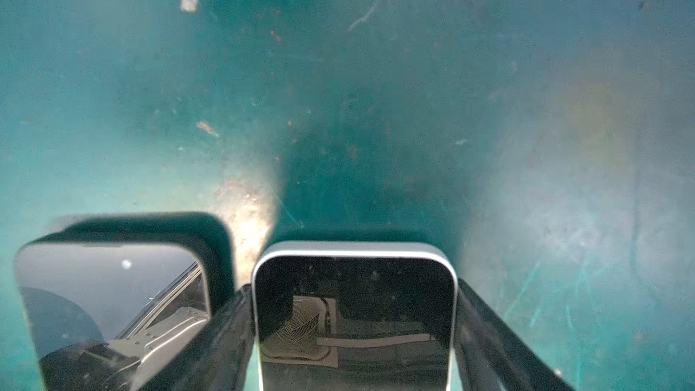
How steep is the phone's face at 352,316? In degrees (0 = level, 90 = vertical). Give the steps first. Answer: Normal (right, down, forward): (-0.03, 0.30, -0.95)
Up: (-0.02, 0.31, -0.95)
Result: 1 degree
